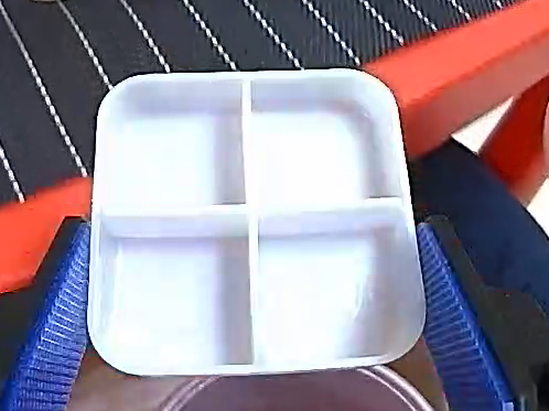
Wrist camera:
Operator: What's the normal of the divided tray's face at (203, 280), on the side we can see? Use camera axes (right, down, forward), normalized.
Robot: x=0.12, y=-0.38, z=-0.91
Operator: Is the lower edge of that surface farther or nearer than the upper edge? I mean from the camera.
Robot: nearer
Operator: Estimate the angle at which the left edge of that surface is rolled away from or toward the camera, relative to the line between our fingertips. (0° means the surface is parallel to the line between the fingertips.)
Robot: 5 deg toward
